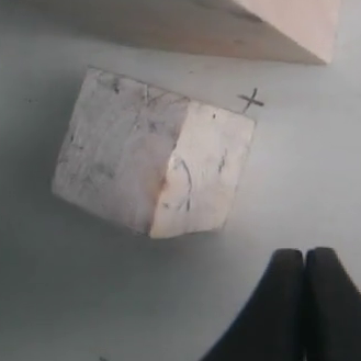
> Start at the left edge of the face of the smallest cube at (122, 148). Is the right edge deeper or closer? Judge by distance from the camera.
Closer.
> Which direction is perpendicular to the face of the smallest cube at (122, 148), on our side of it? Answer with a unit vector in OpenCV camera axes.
x=-0.57, y=-0.04, z=-0.82
